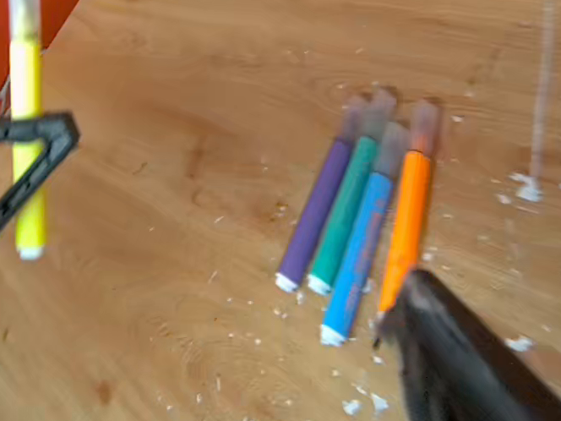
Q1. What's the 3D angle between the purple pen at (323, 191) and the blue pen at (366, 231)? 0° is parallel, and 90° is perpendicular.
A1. 3 degrees

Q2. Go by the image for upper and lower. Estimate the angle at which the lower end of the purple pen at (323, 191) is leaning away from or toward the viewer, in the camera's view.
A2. Toward the viewer by 15 degrees

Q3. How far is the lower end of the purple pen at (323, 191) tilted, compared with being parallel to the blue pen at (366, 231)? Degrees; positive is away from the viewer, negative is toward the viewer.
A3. 0

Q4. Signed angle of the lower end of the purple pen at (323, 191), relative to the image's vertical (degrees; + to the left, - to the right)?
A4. 22

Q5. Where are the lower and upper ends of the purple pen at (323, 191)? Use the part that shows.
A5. (284, 290) and (361, 98)

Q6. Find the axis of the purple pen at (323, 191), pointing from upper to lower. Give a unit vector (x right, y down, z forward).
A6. [-0.44, 0.87, -0.20]

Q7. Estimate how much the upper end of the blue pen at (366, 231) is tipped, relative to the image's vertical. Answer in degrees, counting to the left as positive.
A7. -17

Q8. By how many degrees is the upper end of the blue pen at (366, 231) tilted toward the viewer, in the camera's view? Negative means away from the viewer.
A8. -13

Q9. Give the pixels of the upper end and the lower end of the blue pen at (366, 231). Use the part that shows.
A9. (399, 124) and (331, 348)

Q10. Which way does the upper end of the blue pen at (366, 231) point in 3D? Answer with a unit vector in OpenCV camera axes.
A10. [0.40, -0.89, 0.20]

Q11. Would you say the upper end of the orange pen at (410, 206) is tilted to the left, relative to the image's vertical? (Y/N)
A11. N

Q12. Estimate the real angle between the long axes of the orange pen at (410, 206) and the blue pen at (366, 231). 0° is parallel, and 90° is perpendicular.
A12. 6 degrees

